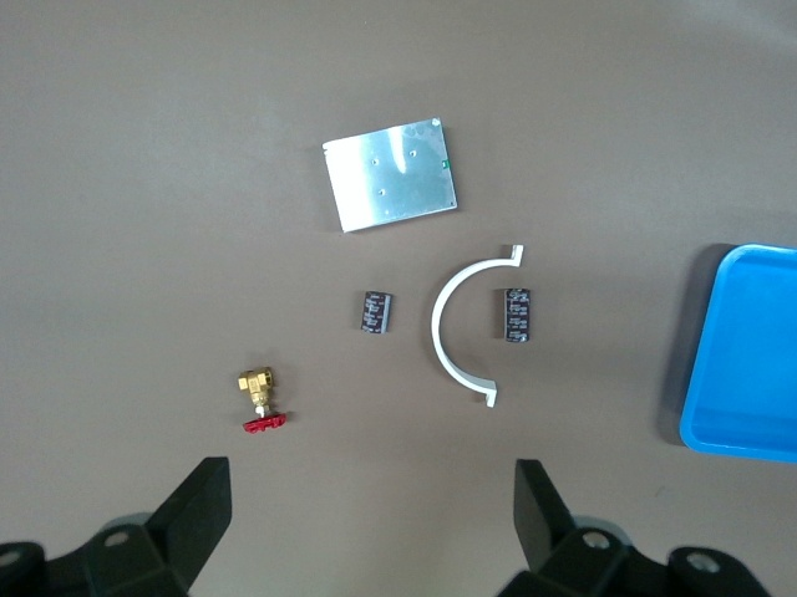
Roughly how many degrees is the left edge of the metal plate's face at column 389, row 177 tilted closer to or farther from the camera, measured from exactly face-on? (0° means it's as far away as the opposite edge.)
0°

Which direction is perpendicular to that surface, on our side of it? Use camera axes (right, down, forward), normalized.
(0.02, 0.19, -0.98)

